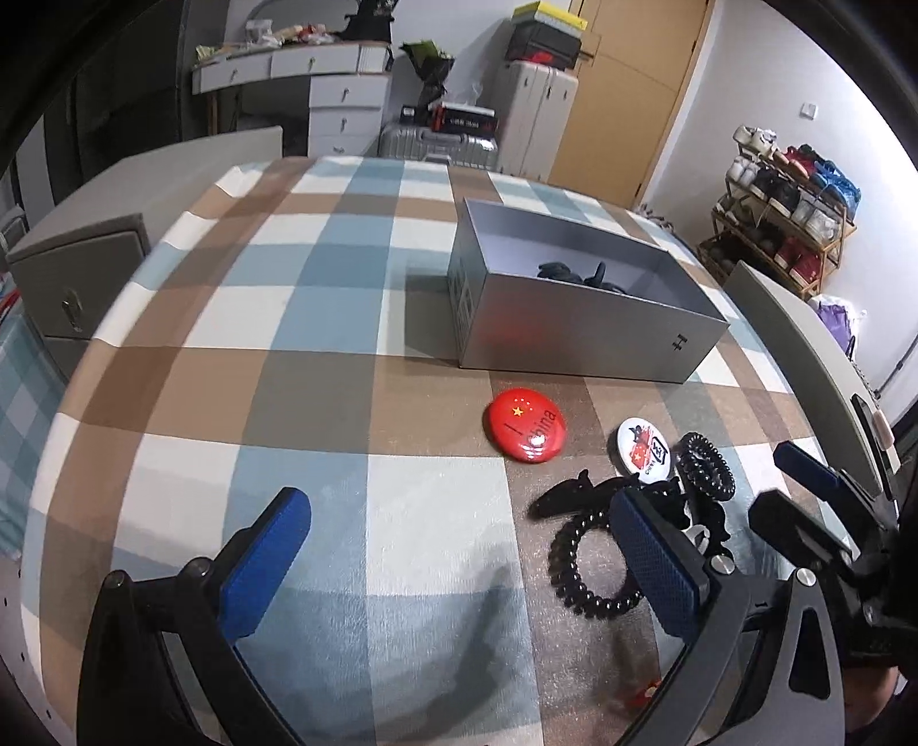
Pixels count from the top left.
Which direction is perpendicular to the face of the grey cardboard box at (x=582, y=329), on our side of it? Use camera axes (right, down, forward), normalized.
[0.10, 0.75, -0.66]
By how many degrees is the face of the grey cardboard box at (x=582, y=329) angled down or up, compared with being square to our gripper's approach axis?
36 degrees down
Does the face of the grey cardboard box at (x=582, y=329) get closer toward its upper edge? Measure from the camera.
Yep
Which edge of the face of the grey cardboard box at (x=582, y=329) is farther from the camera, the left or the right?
Right
